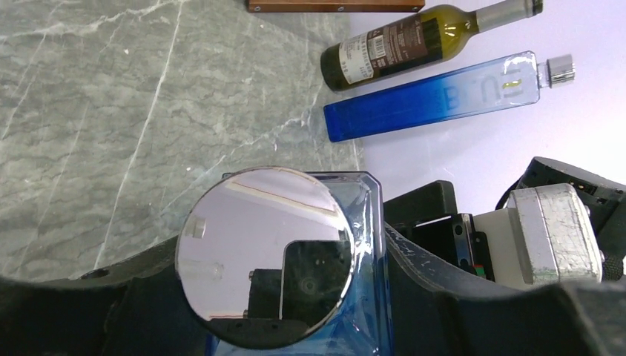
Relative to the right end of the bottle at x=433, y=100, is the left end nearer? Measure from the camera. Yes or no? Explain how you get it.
Ends: left x=326, y=126; right x=574, y=66
Axis, right to left (right, down, forward): (-0.83, 0.12, 0.55)
Result: No.
